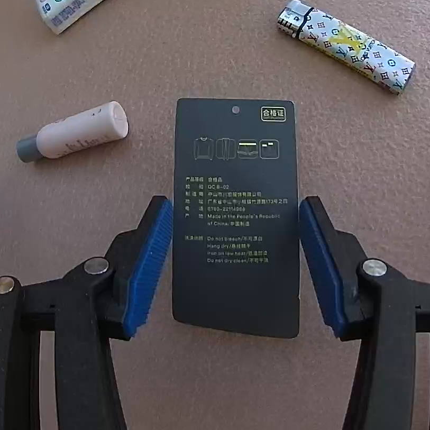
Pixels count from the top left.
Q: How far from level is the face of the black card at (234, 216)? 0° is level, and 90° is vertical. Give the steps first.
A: Normal (right, down, forward): [-0.10, 0.00, -0.99]
Up: [-0.19, -0.13, -0.97]
Result: 9 degrees.
